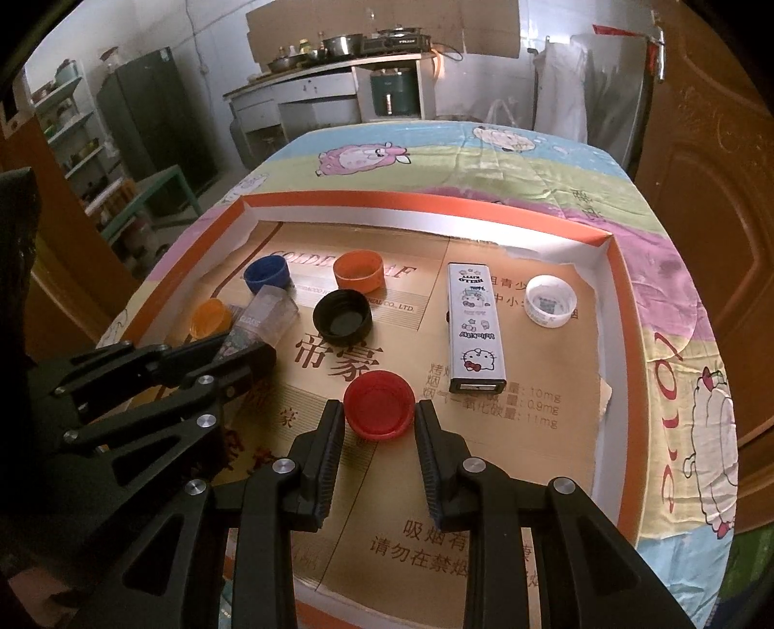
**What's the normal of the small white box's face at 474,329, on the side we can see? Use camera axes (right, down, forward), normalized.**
x=-0.10, y=-0.67, z=-0.74

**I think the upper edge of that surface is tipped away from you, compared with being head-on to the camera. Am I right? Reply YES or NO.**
YES

